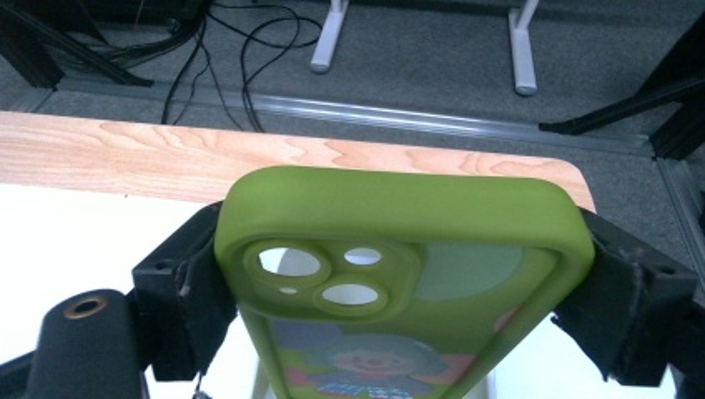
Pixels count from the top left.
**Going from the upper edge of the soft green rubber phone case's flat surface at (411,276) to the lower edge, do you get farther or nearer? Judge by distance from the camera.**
farther

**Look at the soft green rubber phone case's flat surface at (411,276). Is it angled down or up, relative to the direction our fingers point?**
down

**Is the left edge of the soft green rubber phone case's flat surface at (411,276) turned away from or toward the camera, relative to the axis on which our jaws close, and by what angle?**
1 degree away

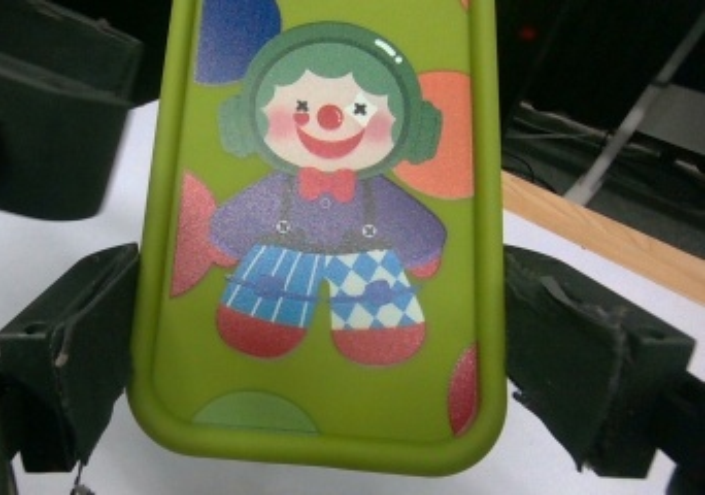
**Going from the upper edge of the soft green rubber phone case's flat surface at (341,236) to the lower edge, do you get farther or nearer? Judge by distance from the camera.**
nearer

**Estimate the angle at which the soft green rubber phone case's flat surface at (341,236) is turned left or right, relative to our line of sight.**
7 degrees right

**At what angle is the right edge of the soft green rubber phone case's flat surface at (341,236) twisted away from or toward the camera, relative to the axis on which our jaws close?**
3 degrees toward

